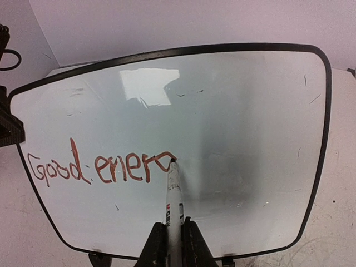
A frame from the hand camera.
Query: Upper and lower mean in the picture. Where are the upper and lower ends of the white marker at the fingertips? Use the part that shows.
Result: (175,160) and (173,266)
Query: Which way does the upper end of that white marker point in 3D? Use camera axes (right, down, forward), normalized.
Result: x=-0.01, y=-0.35, z=0.94
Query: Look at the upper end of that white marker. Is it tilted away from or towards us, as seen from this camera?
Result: away
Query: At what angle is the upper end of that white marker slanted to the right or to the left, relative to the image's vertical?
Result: 1 deg right
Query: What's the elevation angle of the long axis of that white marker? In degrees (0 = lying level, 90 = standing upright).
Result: 29 deg
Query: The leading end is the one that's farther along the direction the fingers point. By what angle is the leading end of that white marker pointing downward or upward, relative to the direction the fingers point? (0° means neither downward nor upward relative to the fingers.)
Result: 6 deg down
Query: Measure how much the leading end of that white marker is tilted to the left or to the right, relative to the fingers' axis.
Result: 1 deg right
